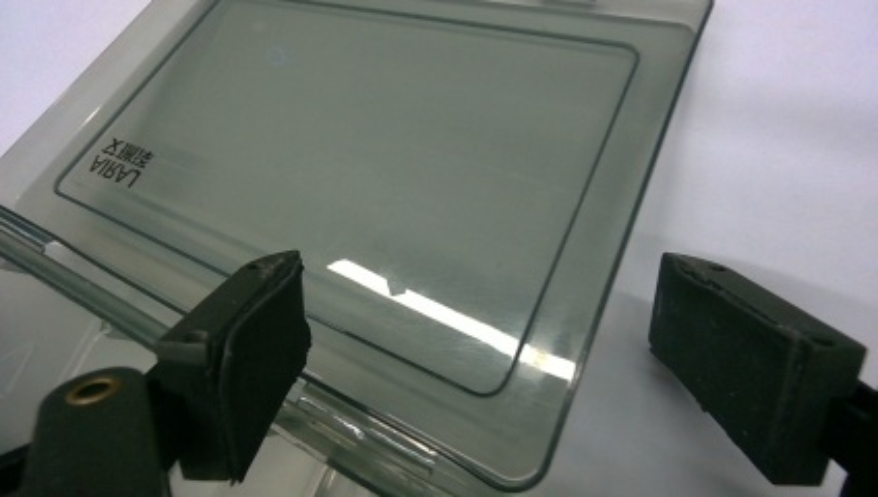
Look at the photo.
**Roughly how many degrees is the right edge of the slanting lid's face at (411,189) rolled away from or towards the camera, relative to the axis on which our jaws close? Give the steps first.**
Normal (right, down, forward): [-0.24, -0.34, -0.91]
Line between the fingertips: [1.00, 0.01, 0.01]
Result: Towards the camera by 14°.

